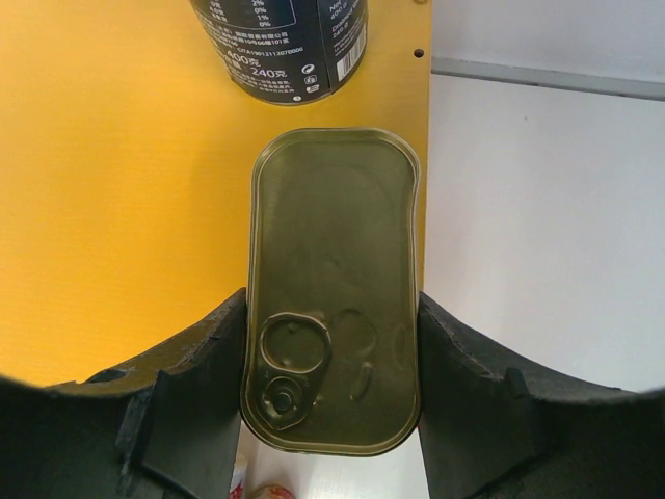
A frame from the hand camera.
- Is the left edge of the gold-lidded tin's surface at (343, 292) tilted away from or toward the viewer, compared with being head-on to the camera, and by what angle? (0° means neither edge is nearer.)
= Away from the viewer by 3 degrees
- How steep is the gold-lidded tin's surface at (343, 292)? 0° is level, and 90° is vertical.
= 1 degree
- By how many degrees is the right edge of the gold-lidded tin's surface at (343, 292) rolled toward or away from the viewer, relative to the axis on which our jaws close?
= Toward the viewer by 5 degrees
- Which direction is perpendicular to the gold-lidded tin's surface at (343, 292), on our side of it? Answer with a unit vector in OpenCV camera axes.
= x=-0.09, y=-0.17, z=-0.98
